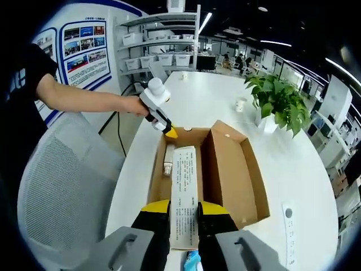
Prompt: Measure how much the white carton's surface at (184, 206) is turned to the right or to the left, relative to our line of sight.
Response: To the left by 6°.

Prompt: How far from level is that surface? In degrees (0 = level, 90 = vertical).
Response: 10°.

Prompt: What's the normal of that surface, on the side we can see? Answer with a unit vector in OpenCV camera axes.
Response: x=-0.13, y=-0.65, z=-0.75

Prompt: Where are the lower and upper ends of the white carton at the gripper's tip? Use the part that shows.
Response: (182, 249) and (186, 145)

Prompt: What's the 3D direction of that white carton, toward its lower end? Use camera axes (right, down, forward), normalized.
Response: x=-0.06, y=0.76, z=-0.65

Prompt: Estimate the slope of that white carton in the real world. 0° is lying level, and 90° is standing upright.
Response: 7°.

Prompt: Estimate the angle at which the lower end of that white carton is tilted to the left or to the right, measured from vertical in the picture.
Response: To the left by 2°.

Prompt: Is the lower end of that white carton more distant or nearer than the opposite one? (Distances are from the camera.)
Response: Nearer.

